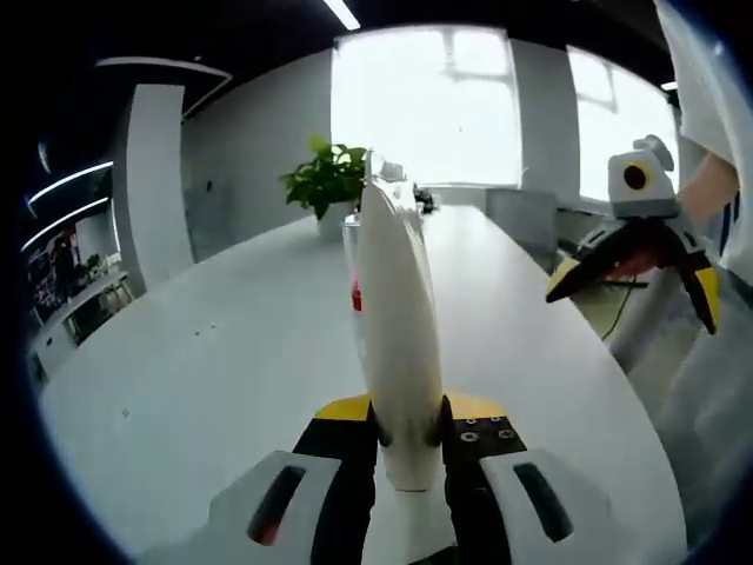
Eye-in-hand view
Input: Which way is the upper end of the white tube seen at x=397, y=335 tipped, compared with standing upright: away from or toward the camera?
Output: away from the camera
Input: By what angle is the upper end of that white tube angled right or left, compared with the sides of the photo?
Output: left by 7 degrees
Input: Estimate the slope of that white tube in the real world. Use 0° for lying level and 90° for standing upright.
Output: 77 degrees
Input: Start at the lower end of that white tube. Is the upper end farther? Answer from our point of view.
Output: no
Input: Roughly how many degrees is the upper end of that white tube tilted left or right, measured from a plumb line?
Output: left by 3 degrees
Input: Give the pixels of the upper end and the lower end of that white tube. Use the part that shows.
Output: x=380, y=178 and x=416, y=491
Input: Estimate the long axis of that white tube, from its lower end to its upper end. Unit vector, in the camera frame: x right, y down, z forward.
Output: x=-0.12, y=-0.98, z=-0.17
